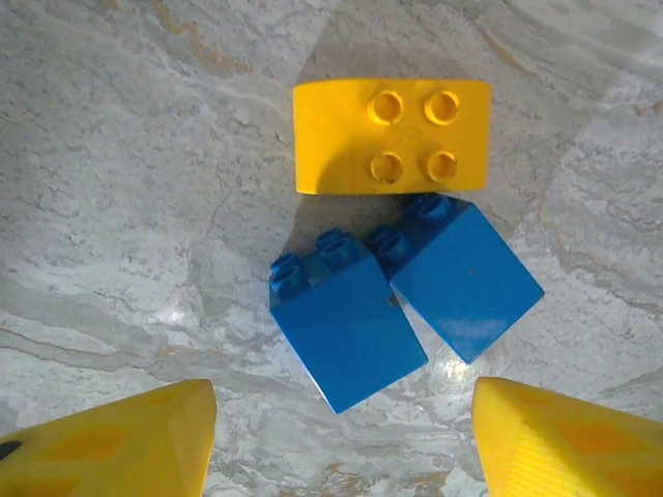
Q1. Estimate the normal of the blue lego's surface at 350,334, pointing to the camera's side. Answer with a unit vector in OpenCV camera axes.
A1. (0.15, 0.22, -0.96)

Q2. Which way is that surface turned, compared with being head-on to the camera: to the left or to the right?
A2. to the right

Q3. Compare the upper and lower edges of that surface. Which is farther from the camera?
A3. the lower edge

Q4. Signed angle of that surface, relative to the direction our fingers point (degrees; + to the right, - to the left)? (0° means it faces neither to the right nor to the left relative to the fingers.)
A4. 10

